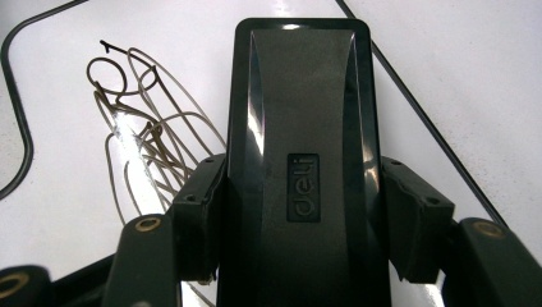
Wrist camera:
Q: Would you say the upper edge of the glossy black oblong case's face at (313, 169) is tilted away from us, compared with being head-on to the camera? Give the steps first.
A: Normal (right, down, forward): x=-0.06, y=-0.24, z=-0.97
Result: Yes
